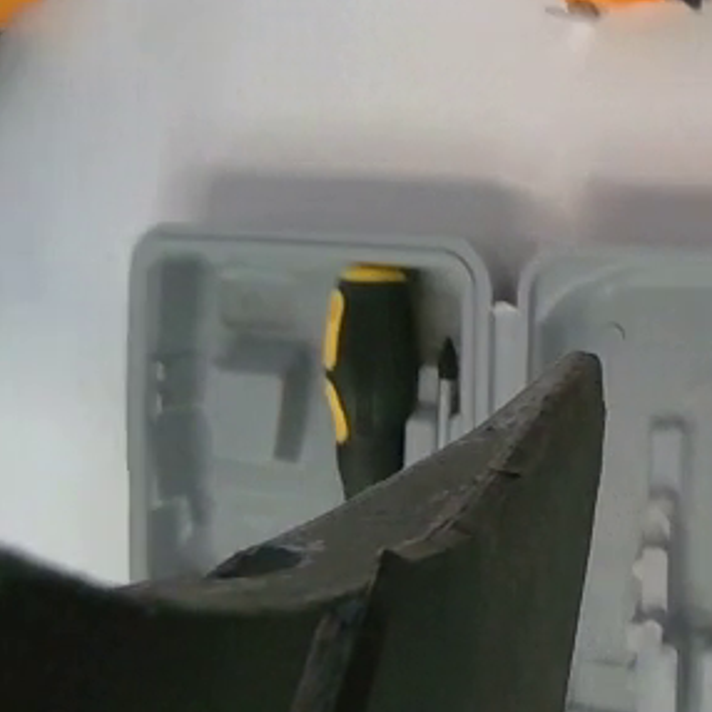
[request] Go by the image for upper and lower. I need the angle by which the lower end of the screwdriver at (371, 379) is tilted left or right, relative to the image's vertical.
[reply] Left by 1°.
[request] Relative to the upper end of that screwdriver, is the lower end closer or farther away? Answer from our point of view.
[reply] Farther away.
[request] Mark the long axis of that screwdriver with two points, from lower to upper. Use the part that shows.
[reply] (368, 495) and (373, 265)
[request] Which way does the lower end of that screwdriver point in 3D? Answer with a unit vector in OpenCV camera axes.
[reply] x=0.00, y=0.99, z=0.15
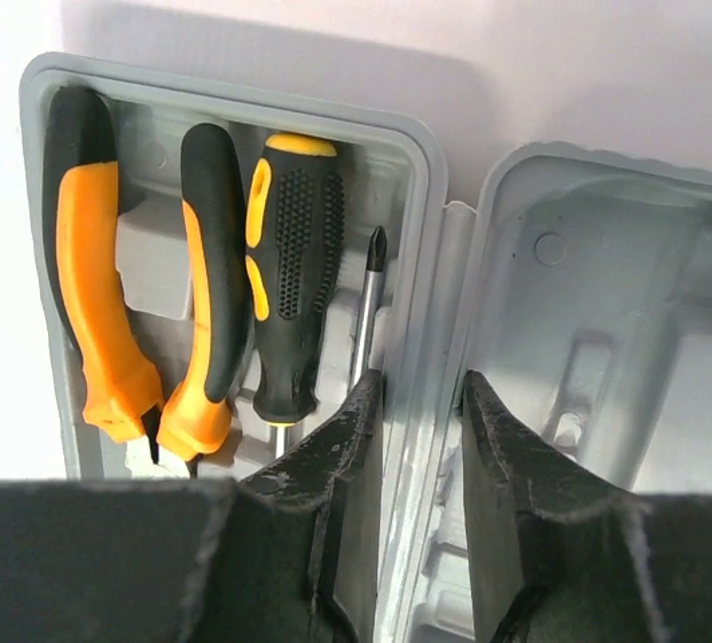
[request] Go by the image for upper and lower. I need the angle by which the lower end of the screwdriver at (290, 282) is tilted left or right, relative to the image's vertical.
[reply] Left by 2°.
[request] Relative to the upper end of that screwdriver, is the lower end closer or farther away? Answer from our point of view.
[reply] Farther away.
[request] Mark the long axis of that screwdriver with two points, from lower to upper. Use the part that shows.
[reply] (287, 425) and (295, 134)
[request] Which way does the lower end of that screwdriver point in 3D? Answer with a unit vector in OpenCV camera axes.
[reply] x=-0.08, y=0.89, z=0.44
